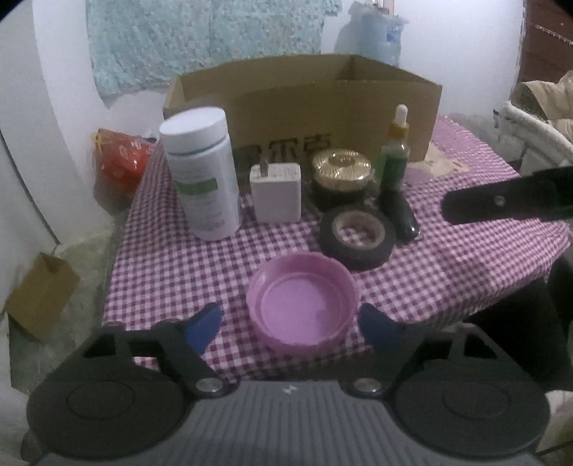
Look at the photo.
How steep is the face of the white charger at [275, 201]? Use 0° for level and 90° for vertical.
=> 87 degrees.
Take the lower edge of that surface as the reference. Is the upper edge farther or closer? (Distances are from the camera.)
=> Closer.
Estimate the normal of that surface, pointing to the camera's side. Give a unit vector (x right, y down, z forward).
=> [0.05, 0.69, -0.73]
